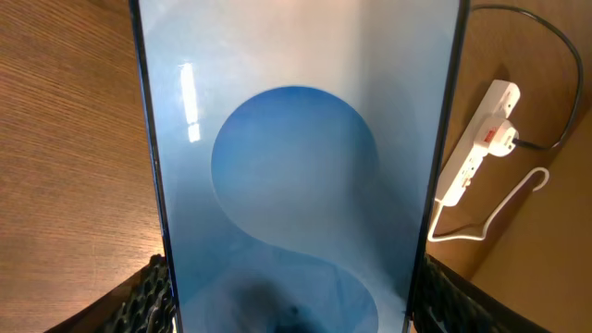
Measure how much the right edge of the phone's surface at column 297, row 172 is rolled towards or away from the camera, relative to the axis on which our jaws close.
3 deg away from the camera
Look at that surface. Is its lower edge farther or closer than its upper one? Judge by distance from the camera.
Farther
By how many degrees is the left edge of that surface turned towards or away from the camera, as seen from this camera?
4 deg towards the camera
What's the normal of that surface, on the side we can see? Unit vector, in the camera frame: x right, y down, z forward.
[0.06, 0.30, -0.95]
